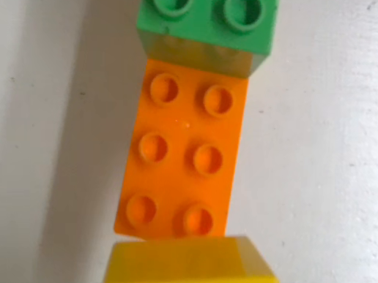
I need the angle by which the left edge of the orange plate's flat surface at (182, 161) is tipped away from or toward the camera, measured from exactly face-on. away by 5 degrees
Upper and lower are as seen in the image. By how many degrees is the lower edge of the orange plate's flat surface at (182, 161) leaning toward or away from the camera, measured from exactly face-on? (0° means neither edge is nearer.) away by 9 degrees
